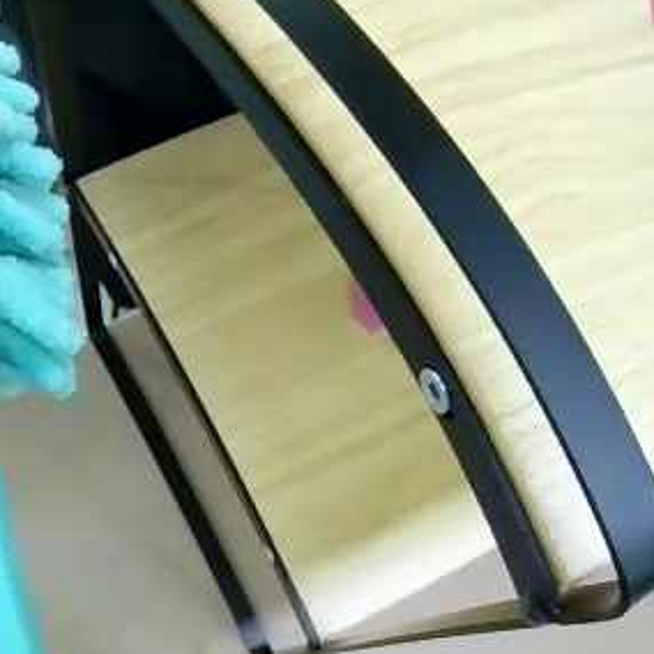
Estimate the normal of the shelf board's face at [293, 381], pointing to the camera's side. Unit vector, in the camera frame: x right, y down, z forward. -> [0.21, -0.39, -0.90]
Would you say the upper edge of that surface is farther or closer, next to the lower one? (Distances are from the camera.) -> Farther.
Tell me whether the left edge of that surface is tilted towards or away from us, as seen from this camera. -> Towards us.
